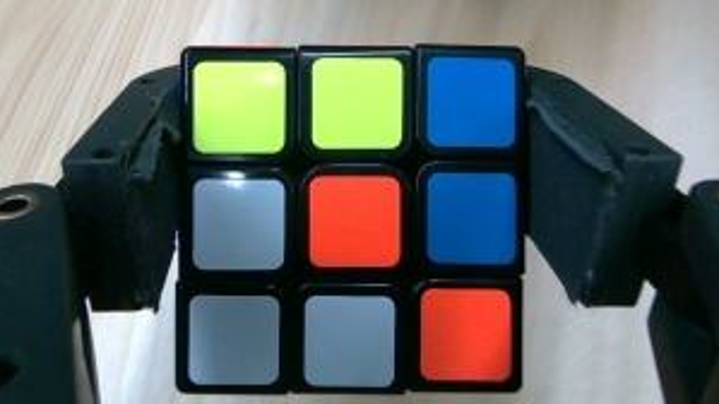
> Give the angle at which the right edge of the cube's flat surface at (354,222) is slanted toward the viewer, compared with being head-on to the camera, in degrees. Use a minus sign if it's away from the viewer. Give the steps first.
Normal (right, down, forward): (0.06, 0.10, -0.99)
Result: -3
